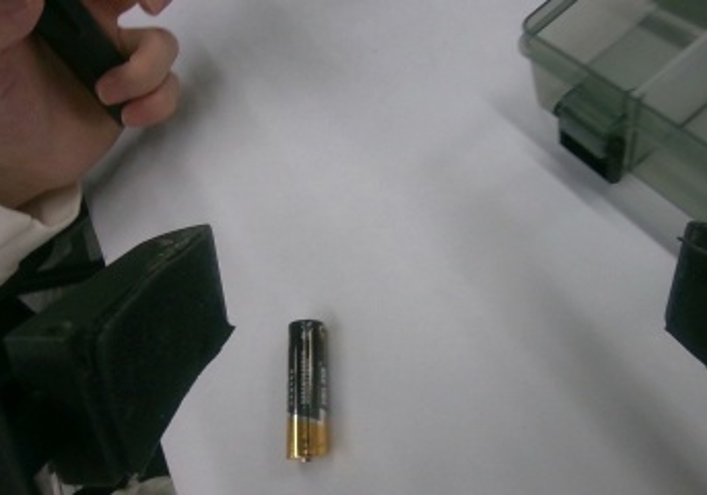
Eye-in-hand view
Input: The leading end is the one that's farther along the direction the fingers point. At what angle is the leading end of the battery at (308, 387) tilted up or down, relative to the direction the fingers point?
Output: 49° up
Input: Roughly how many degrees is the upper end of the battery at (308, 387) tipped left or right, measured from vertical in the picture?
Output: 0°
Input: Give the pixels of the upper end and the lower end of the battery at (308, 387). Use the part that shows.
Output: (308, 320) and (308, 460)
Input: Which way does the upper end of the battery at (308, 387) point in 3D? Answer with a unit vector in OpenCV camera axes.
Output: [-0.04, -0.92, 0.39]
